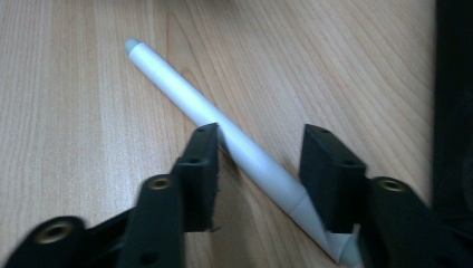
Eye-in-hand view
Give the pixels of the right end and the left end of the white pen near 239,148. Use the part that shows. 358,263 and 128,39
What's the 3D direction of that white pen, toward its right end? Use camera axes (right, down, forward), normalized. [0.69, 0.66, -0.29]
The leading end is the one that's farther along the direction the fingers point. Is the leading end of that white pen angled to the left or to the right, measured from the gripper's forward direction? Left.
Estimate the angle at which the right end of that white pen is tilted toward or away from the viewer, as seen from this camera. Toward by 21 degrees.
